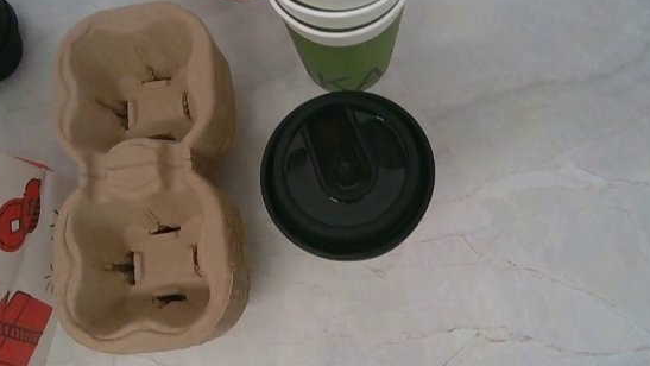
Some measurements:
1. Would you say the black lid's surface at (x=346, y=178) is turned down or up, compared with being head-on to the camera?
Up
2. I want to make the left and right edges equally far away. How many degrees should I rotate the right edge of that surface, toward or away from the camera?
Turn it 2° away from the camera
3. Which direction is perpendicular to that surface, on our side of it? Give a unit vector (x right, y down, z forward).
x=-0.08, y=-0.25, z=-0.97
